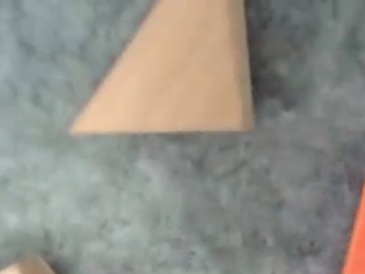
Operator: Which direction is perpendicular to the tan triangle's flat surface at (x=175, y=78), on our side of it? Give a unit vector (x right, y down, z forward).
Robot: (-0.36, 0.12, -0.93)
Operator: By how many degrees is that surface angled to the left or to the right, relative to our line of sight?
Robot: Left by 21°
